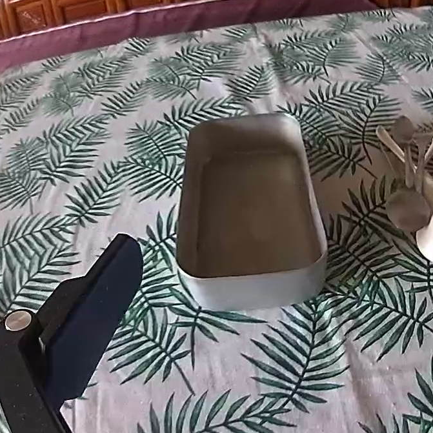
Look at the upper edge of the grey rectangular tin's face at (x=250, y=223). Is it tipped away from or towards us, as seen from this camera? away from us
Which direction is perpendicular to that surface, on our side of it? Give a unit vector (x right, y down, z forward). [-0.16, -0.64, -0.75]
